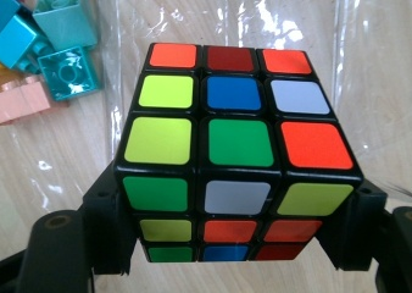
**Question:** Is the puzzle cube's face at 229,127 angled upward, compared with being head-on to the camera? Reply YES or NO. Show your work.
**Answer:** Normal (right, down, forward): (0.04, -0.59, -0.81)
Result: YES

